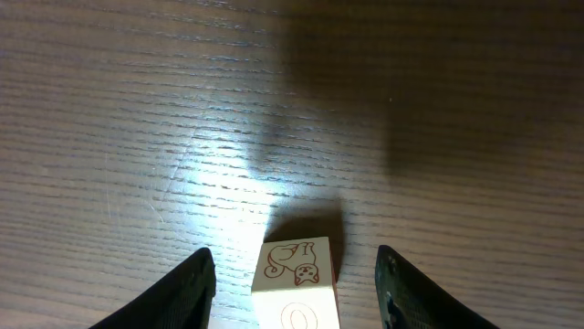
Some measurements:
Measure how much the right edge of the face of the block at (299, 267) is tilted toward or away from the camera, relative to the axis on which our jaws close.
toward the camera by 9°
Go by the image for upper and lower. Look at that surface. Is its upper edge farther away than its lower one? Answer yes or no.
yes
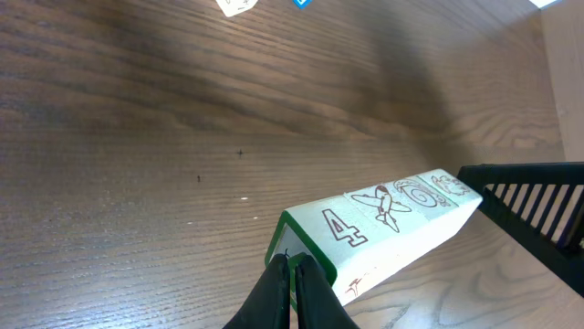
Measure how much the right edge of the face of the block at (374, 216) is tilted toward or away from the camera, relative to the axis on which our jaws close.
away from the camera by 17°
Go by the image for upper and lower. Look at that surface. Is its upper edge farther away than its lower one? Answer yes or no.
yes
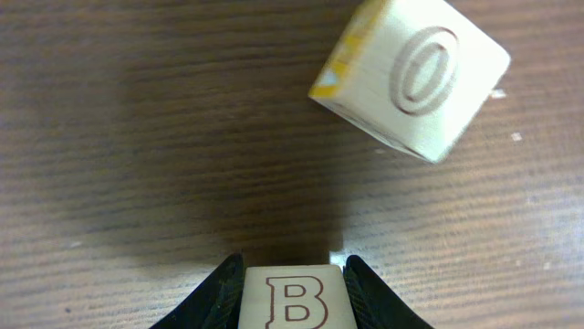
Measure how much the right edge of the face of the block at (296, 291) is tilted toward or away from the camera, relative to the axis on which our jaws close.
0°
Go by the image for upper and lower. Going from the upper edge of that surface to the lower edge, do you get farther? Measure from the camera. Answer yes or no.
no
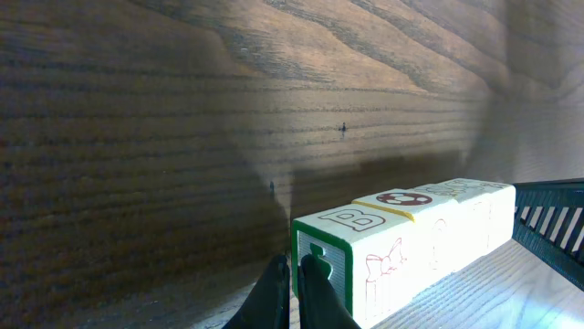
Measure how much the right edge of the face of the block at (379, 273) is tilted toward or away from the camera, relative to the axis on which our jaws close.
away from the camera by 34°
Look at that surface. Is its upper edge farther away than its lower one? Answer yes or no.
no
